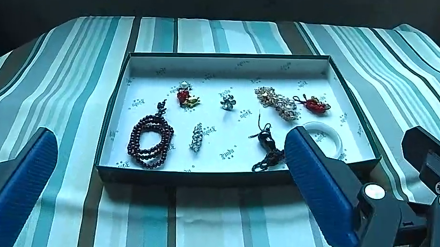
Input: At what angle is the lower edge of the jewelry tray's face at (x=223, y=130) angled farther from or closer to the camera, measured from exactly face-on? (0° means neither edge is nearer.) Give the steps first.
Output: Normal (right, down, forward): x=0.09, y=-0.65, z=-0.75
Result: Closer to the camera by 40°.
